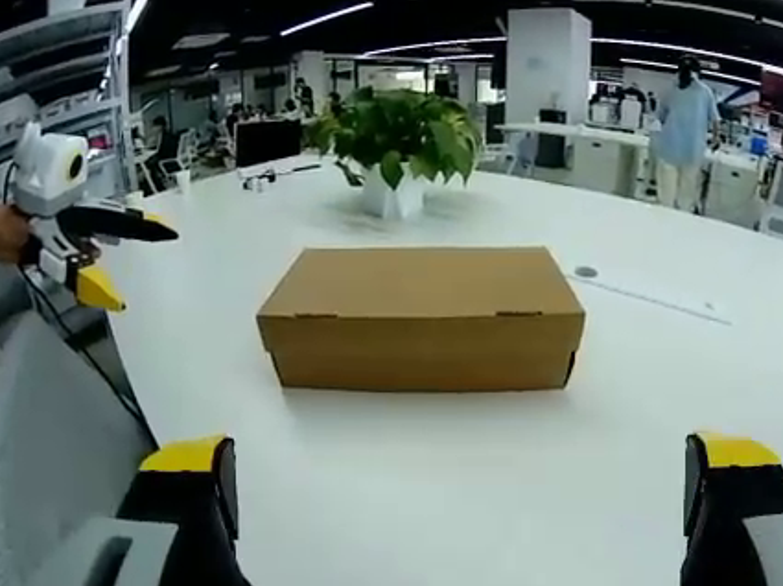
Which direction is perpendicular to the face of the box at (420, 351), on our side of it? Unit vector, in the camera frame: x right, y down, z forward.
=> [-0.12, 0.53, -0.84]
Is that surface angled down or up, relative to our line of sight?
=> Down
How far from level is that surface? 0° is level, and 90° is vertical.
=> 87°
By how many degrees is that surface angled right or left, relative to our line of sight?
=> 4° left
